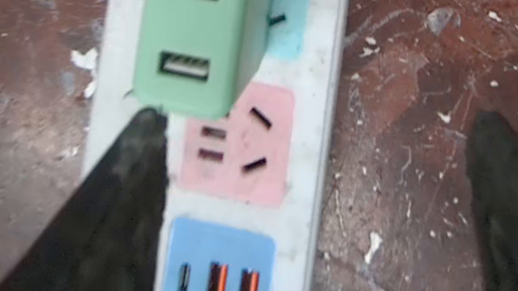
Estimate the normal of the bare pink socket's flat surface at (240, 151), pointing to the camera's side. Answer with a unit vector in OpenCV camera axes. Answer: [-0.18, 0.39, -0.90]
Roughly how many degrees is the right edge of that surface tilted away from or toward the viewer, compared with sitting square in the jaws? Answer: toward by 6 degrees
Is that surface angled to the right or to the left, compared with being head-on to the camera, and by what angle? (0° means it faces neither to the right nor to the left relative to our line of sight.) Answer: left by 13 degrees
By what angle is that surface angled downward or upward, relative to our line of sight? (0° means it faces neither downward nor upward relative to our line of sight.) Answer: down by 24 degrees
